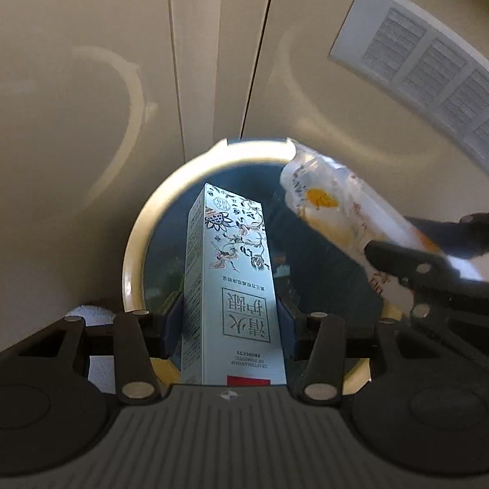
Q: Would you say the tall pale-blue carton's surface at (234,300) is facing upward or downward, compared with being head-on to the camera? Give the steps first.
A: Normal (right, down, forward): (0.44, -0.61, -0.65)
Result: Up.
